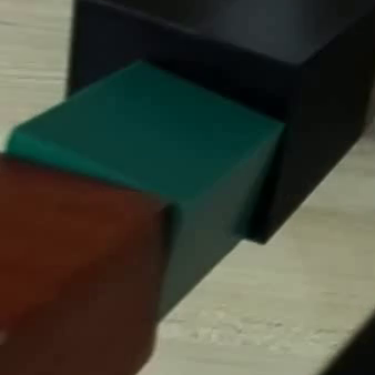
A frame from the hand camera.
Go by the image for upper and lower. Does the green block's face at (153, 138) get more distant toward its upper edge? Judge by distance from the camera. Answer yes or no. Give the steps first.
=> Normal (right, down, forward): x=0.20, y=-0.74, z=-0.65
Result: yes
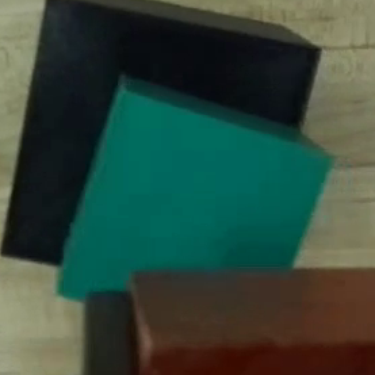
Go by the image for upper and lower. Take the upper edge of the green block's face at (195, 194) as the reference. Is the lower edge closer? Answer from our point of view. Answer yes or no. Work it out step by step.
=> Normal (right, down, forward): x=0.04, y=0.18, z=-0.98
Result: no
